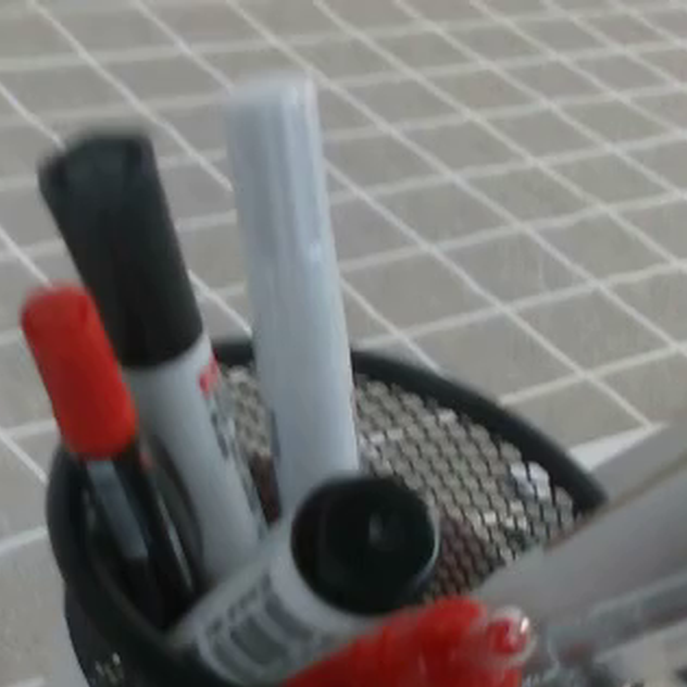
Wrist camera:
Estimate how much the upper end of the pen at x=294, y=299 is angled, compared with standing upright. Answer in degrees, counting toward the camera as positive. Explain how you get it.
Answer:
Ends: upper x=263, y=78; lower x=325, y=507
Axis, lower to upper (right, down, forward): [-0.13, -0.92, -0.36]
Up: [0.26, -0.81, -0.52]
Result: -9
